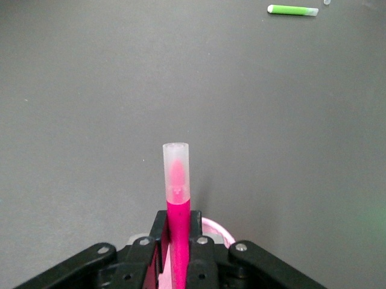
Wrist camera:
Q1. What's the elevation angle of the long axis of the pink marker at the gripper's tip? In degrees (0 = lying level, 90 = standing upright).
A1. 33 deg.

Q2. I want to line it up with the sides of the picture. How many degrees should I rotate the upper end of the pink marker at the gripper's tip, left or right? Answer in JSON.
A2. {"turn": "right", "degrees": 1}

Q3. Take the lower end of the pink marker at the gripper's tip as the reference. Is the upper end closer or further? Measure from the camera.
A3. Closer.

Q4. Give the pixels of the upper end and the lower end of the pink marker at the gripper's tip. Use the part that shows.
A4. (176, 142) and (180, 288)

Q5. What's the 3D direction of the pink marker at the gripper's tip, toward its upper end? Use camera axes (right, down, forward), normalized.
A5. [-0.01, -0.99, -0.16]

